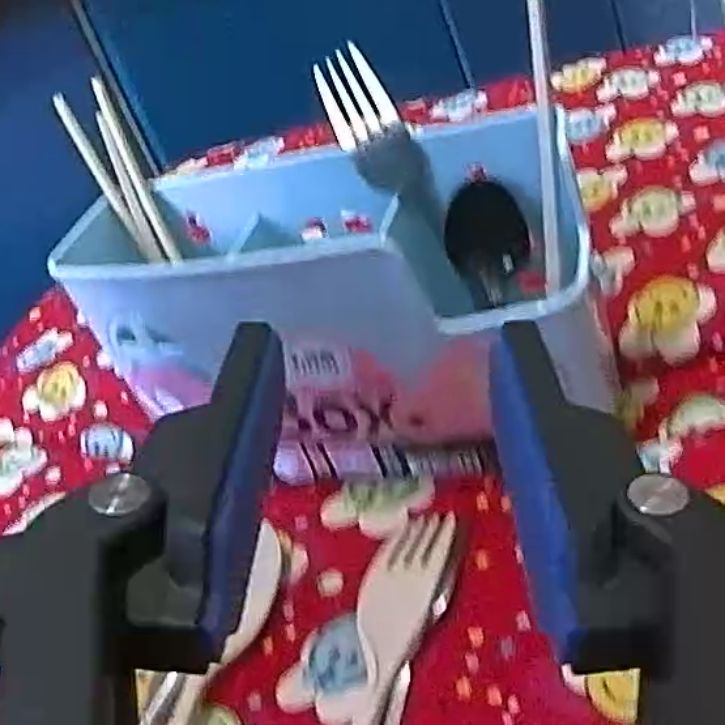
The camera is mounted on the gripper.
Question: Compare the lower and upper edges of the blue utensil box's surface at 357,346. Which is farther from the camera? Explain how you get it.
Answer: Normal (right, down, forward): (-0.22, 0.70, -0.68)
Result: the lower edge

